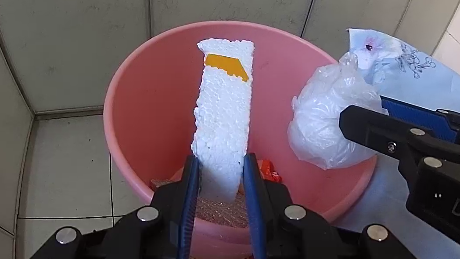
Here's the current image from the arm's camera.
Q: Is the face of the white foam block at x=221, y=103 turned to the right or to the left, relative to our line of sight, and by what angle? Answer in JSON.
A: {"direction": "right", "degrees": 11}
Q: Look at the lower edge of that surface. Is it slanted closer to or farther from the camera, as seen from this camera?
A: Closer.
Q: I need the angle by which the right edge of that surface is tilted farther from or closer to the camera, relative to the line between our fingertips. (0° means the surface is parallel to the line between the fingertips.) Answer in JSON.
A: {"direction": "farther", "degrees": 8}
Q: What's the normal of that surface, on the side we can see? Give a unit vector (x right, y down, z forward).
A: x=0.18, y=-0.50, z=-0.85
